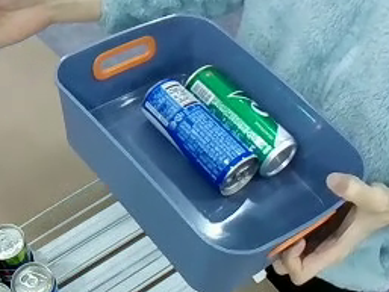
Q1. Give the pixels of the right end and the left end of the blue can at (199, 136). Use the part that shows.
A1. (246, 184) and (150, 89)

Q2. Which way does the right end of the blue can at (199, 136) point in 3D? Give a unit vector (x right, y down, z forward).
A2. x=0.63, y=0.64, z=-0.44

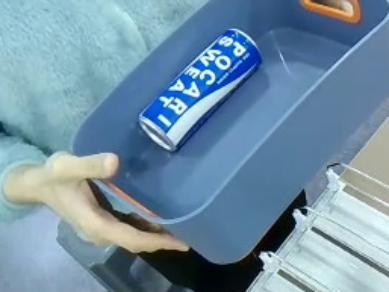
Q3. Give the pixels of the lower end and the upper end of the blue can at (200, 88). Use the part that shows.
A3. (153, 140) and (249, 38)

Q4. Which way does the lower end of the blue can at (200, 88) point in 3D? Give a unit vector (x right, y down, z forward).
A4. x=-0.63, y=0.74, z=-0.23

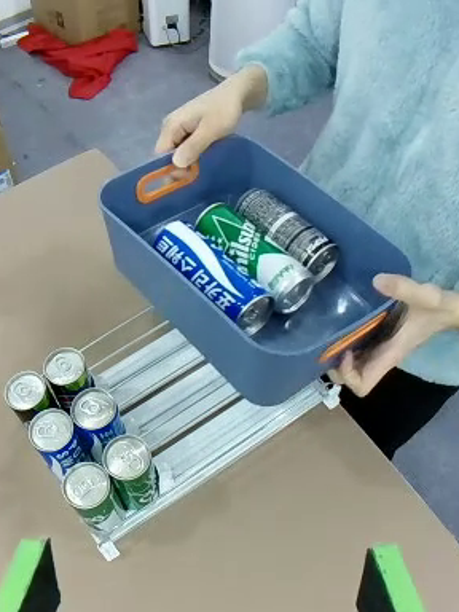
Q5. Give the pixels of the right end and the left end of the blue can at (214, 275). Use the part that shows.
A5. (267, 321) and (161, 231)

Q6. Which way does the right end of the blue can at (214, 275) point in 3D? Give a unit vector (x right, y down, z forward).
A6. x=0.72, y=0.63, z=-0.28

